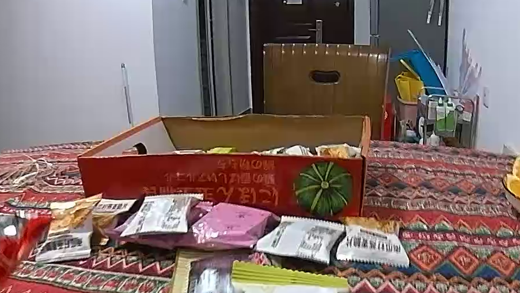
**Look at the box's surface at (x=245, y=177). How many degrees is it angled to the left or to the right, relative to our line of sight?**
to the left by 16 degrees

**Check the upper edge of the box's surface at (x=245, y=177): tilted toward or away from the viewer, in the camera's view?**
toward the viewer

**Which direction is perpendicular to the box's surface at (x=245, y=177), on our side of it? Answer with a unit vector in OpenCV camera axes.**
(-0.24, 0.29, -0.93)

